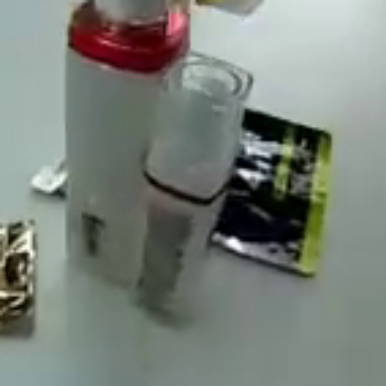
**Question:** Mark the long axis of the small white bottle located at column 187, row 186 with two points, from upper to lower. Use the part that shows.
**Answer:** column 211, row 58 and column 159, row 314

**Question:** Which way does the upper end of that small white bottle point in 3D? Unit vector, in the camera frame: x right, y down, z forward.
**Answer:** [0.16, -0.74, -0.65]

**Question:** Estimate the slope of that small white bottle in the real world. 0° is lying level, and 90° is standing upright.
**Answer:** 88°.

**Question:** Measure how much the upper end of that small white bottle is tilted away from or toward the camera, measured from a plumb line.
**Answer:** 2° away.

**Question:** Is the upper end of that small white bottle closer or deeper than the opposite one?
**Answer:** Closer.

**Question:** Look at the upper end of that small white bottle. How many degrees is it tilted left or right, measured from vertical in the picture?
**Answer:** 11° right.

